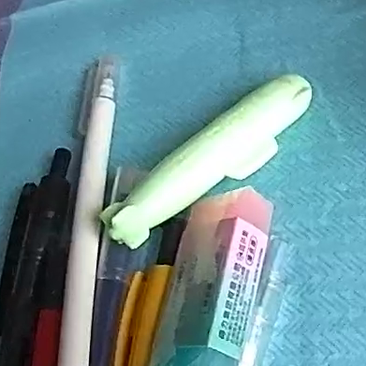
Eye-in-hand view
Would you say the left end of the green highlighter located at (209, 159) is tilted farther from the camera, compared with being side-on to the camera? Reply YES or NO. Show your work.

Ends: left (111, 238); right (309, 83)
Axis, right to left (right, down, forward): [-0.75, 0.60, -0.26]
Result: NO

